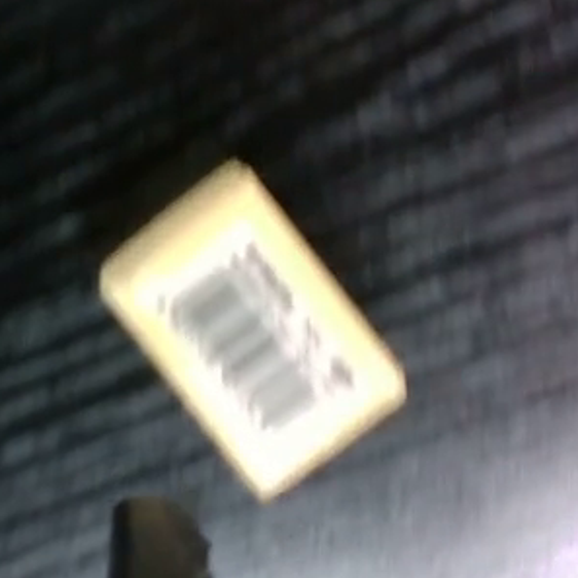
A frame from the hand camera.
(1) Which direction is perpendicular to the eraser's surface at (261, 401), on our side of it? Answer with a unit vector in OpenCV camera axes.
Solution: [0.27, 0.11, -0.96]
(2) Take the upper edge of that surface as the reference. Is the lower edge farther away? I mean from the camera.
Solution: yes
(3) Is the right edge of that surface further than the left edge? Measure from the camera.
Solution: yes
